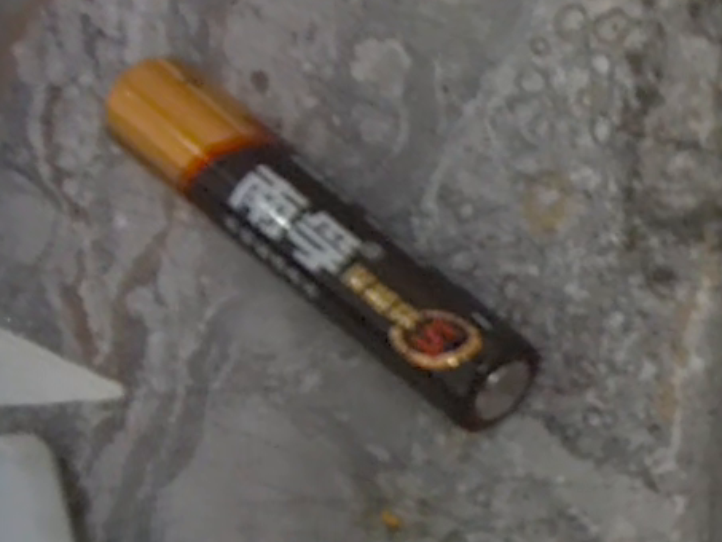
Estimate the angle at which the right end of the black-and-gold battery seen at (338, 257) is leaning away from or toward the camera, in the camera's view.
Toward by 33°
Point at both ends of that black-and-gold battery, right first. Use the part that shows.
(514, 407) and (122, 76)
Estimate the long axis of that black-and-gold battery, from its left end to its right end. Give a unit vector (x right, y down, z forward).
(0.64, 0.57, -0.52)
